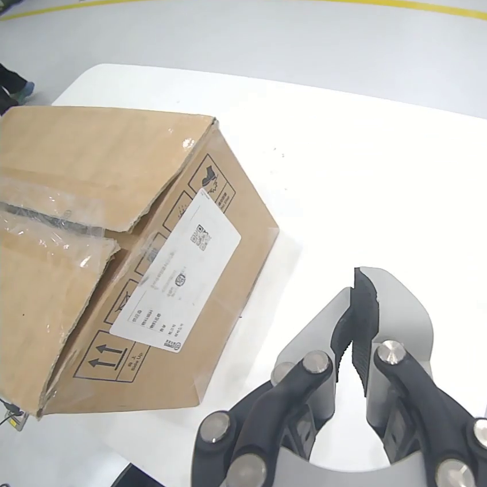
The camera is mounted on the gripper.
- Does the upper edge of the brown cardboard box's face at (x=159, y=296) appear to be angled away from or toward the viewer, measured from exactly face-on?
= toward
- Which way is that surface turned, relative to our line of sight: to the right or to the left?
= right
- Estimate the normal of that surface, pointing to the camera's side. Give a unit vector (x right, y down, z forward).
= (0.82, 0.20, -0.54)
